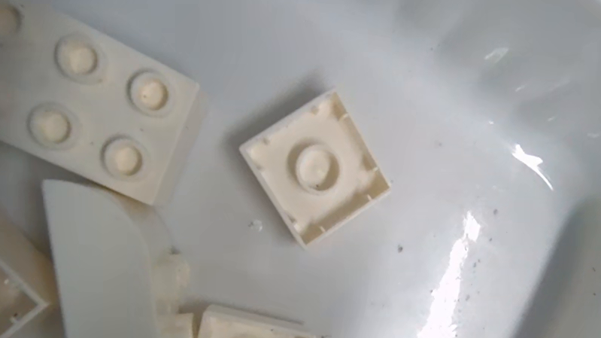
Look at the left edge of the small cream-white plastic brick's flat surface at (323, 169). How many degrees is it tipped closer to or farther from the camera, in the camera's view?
closer by 3 degrees
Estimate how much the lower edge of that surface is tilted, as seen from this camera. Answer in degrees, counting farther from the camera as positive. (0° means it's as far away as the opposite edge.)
1
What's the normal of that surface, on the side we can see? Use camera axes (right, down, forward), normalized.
x=0.01, y=0.01, z=-1.00
